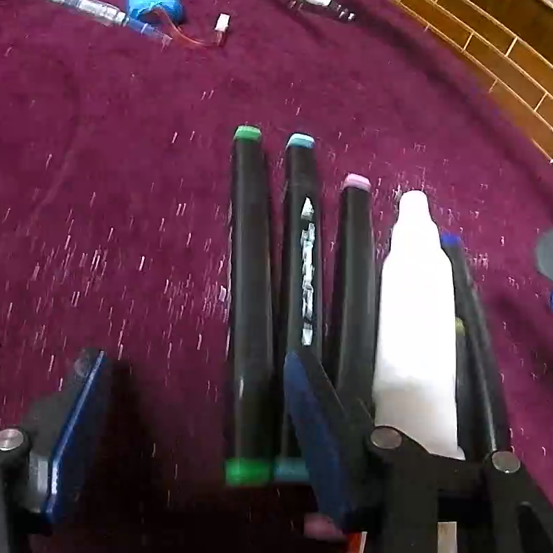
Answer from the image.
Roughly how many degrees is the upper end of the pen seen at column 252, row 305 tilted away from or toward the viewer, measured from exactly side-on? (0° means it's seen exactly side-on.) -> Away by 32 degrees
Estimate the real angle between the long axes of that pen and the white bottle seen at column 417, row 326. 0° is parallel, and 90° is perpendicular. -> 13 degrees
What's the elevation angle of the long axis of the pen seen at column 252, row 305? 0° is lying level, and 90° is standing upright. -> 0 degrees
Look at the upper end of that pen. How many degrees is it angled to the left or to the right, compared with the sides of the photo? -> Left by 1 degree
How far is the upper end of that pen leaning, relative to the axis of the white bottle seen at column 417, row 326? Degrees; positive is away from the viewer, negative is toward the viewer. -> -4
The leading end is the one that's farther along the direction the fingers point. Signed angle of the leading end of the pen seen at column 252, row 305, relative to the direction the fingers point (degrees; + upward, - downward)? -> 41
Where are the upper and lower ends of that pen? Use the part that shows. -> column 246, row 125 and column 250, row 485
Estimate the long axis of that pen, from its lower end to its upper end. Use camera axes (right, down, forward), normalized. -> (-0.05, -0.86, 0.50)
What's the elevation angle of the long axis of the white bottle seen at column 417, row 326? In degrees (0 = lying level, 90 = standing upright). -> 1 degree
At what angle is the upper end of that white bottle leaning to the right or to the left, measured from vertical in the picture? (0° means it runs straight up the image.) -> 0 degrees
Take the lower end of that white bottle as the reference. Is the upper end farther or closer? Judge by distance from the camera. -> Farther
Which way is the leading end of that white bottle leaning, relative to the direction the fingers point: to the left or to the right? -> Right
